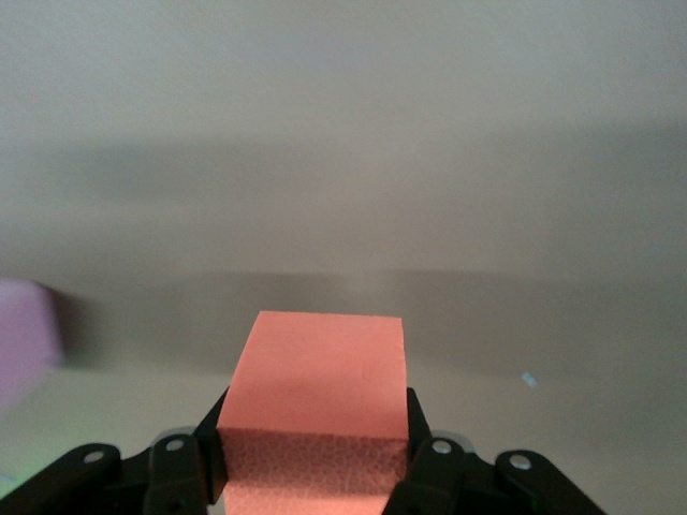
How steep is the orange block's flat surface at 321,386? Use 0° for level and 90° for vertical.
85°
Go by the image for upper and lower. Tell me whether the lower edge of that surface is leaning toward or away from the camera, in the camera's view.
Toward
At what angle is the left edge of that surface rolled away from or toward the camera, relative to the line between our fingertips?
Toward by 3°
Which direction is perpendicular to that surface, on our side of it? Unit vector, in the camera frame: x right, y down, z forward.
[0.03, -0.89, -0.46]
